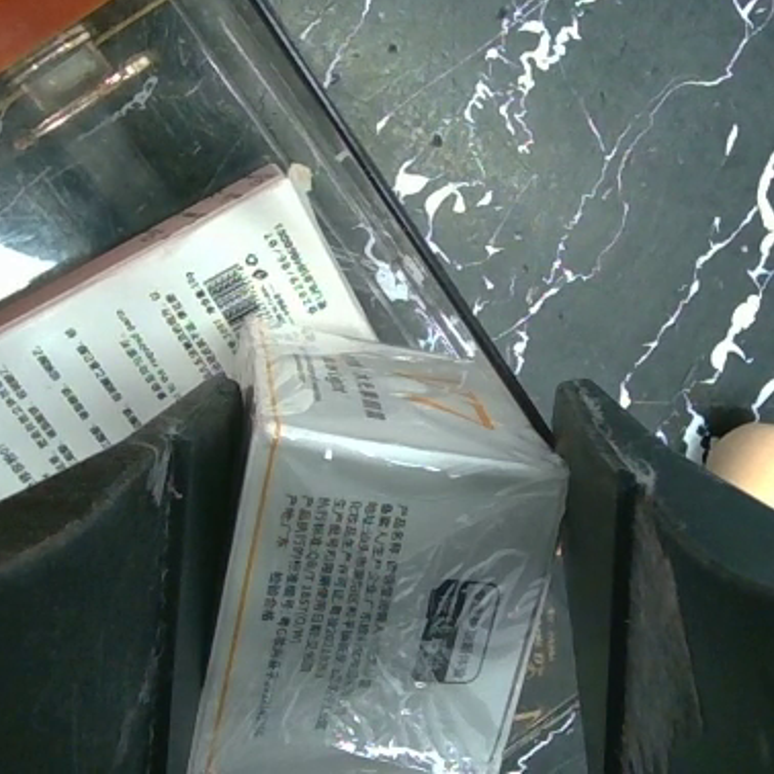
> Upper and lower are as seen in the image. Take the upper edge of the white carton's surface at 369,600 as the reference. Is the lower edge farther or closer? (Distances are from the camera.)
Farther
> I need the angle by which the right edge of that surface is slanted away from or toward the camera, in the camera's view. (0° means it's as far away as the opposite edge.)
Away by 9°
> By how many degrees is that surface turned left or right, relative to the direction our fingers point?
Right by 14°
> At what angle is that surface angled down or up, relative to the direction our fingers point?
Up by 38°
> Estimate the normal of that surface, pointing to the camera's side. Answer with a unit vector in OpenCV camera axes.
(0.15, 0.30, -0.94)
